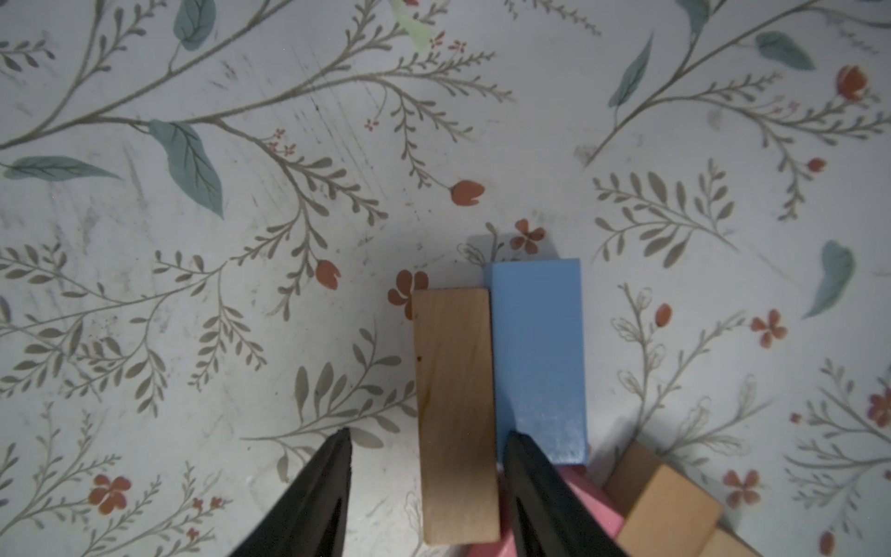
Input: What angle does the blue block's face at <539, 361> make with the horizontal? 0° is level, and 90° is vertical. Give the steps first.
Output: Normal (right, down, forward): x=0.02, y=0.04, z=-1.00
Up: x=0.04, y=0.02, z=-1.00
Result: 2°
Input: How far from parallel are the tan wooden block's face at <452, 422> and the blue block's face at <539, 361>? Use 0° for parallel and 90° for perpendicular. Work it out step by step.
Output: Normal (right, down, forward): x=0.08, y=0.03, z=-1.00
Other normal: x=0.02, y=0.04, z=-1.00
Result: 3°
